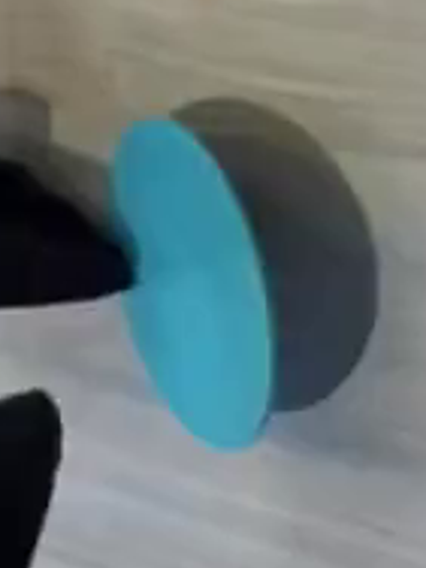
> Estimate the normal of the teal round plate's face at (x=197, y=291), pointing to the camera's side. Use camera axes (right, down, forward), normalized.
[-0.88, 0.22, -0.42]
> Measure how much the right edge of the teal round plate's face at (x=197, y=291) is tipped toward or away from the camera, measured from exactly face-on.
Toward by 65 degrees.
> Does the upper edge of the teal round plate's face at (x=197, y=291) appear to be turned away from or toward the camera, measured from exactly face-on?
Toward.
